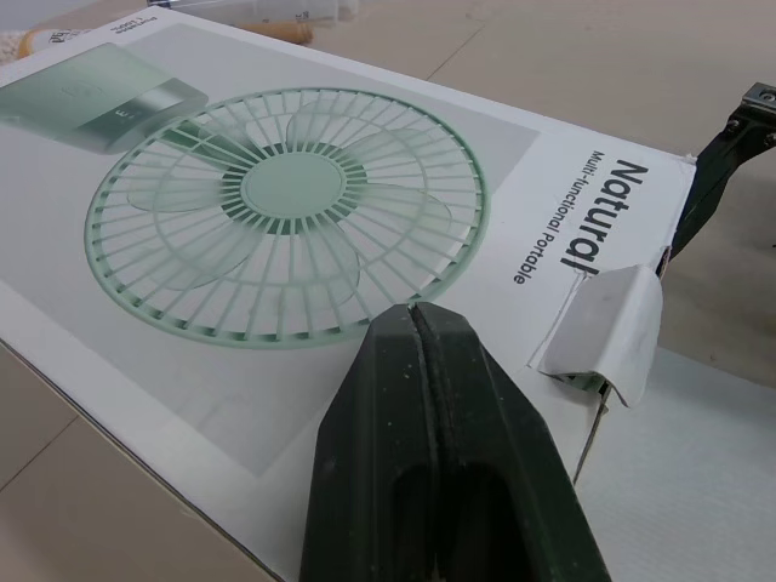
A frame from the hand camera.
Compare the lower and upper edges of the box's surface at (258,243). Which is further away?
upper
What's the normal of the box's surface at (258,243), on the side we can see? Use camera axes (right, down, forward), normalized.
x=-0.01, y=-0.62, z=-0.78
